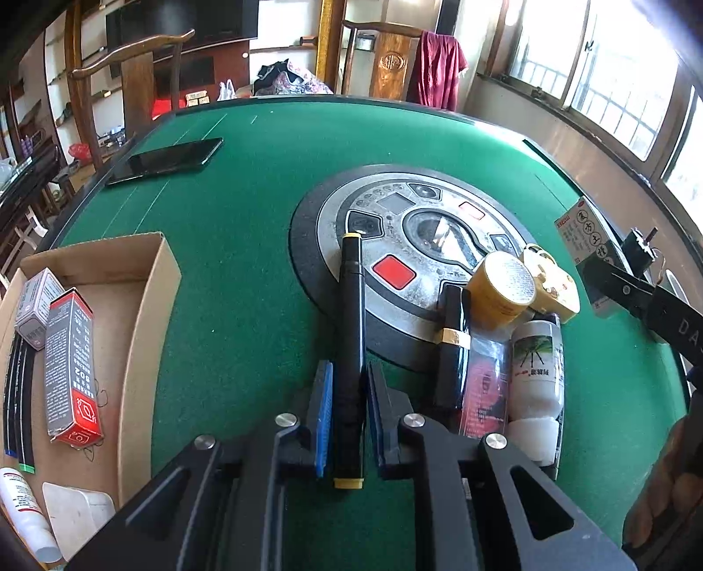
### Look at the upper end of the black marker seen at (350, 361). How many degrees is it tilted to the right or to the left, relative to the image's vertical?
right by 2°

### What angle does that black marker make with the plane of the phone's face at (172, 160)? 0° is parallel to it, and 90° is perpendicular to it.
2°

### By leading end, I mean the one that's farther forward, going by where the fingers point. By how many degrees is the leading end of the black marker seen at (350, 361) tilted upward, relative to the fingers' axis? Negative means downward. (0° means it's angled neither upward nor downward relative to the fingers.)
39

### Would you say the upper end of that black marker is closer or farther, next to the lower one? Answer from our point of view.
farther

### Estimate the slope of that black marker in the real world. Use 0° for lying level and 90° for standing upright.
1°

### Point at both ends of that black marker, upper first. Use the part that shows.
(354, 231) and (346, 489)

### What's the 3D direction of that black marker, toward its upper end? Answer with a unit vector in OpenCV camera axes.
x=0.02, y=-0.79, z=0.62

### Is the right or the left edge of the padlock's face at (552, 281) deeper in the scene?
right

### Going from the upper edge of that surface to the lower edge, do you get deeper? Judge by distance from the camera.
no

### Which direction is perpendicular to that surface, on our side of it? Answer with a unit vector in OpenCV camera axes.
x=0.13, y=-0.59, z=-0.79

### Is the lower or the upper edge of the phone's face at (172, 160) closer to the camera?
lower

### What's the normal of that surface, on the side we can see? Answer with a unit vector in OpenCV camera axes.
x=0.10, y=-0.59, z=-0.80

